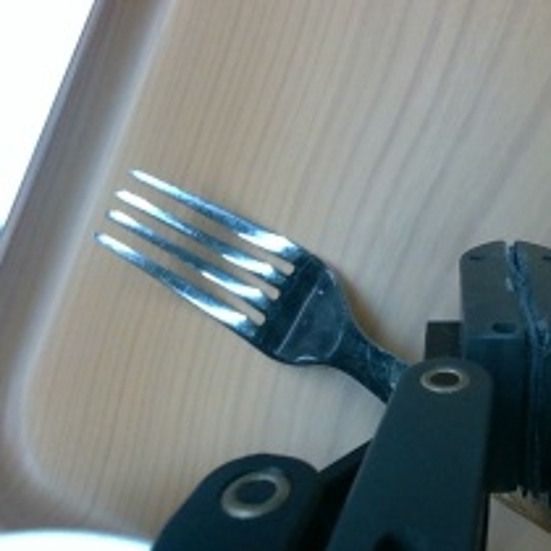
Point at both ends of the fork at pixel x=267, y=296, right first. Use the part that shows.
x=400, y=381 and x=113, y=195
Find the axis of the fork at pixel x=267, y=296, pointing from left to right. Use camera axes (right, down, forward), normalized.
(0.67, 0.44, -0.59)
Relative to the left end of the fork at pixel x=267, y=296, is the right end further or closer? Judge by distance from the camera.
Closer
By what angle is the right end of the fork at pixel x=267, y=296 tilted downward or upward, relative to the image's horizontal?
Down by 33 deg
